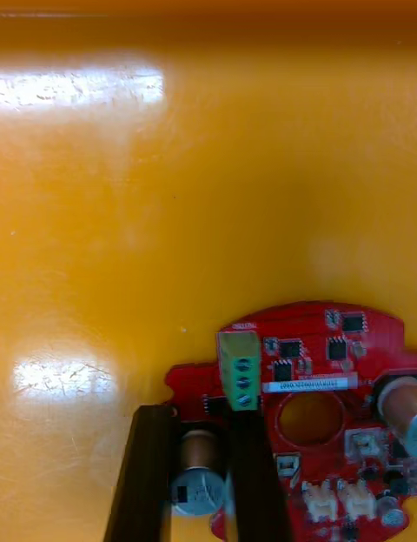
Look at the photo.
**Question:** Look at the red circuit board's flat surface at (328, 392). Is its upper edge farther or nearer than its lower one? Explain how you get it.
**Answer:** Normal (right, down, forward): x=0.04, y=0.23, z=-0.97
Result: Nearer

